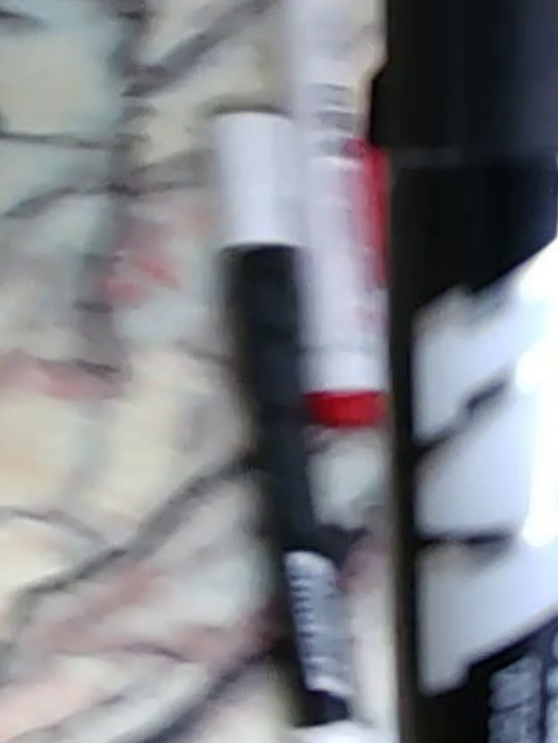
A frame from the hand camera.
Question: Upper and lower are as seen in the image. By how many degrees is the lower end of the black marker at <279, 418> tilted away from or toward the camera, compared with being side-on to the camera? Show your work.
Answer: Ends: lower <328, 724>; upper <242, 110>
Axis, upper to lower (right, down, forward): x=0.13, y=0.98, z=-0.16
Result: Toward the camera by 7°.

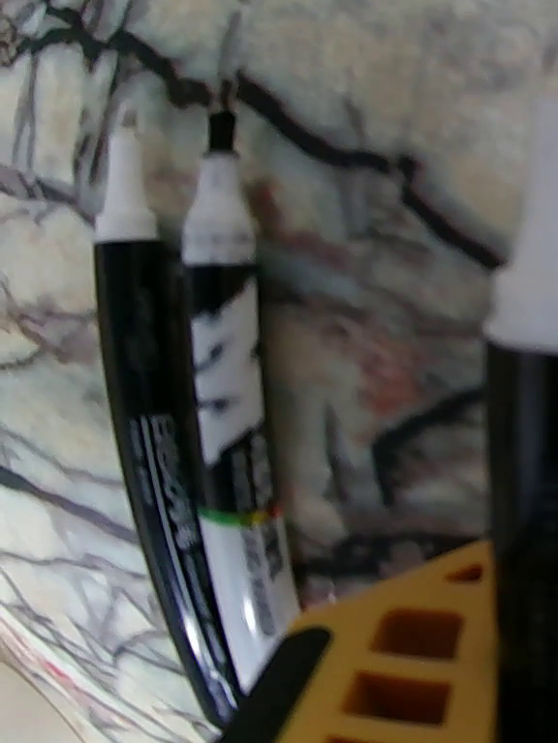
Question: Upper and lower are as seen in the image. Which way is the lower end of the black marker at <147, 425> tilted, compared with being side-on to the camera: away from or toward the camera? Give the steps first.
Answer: Ends: lower <234, 723>; upper <133, 109>
Axis, upper to lower (right, down, forward): x=0.09, y=0.99, z=0.11
Result: Away from the camera.

